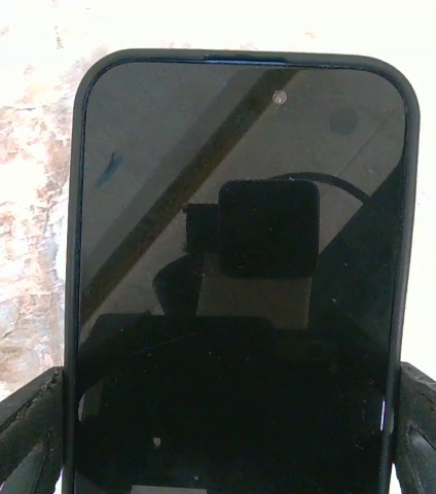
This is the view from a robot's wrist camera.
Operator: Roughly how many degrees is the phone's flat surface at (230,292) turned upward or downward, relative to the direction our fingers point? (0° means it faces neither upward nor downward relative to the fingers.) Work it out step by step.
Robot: Normal (right, down, forward): x=-0.05, y=0.00, z=-1.00
Fingers: x=0.01, y=-0.46, z=0.89
Result: 27 degrees up
